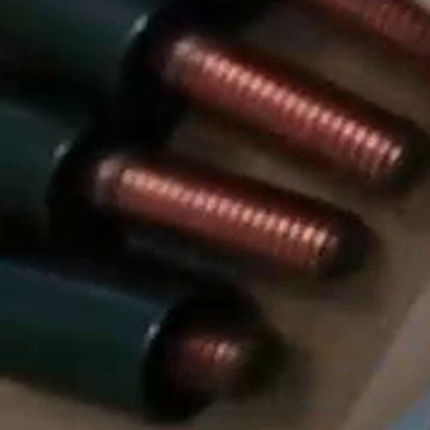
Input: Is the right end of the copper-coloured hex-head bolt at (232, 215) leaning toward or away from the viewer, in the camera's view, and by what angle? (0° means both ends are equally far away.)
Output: 15 degrees toward.
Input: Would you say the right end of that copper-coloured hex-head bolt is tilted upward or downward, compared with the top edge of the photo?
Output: Down.
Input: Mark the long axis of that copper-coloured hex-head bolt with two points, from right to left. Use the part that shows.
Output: (364, 255) and (89, 171)
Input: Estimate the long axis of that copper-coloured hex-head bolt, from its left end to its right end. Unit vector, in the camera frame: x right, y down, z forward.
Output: (0.90, 0.33, -0.27)
